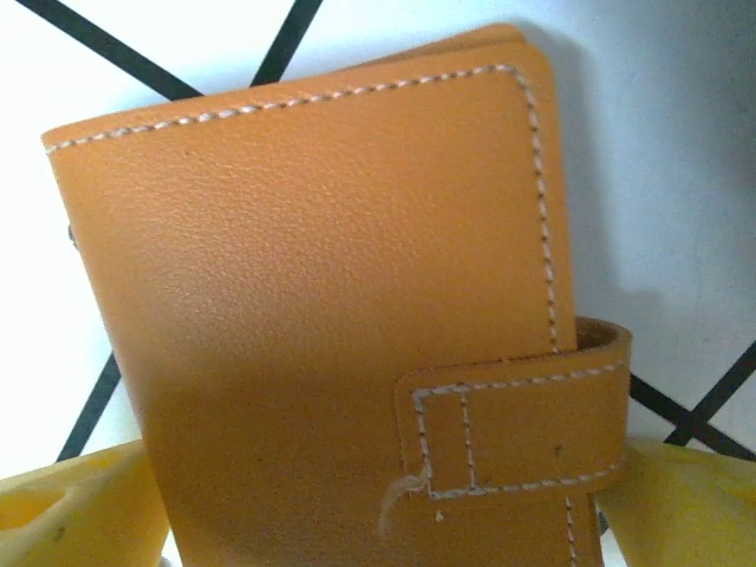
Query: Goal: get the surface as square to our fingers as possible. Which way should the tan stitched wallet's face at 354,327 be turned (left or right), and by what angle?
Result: Turn it right by 3°
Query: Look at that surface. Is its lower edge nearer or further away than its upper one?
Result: Further away
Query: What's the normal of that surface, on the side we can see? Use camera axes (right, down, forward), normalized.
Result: x=-0.06, y=0.20, z=-0.98
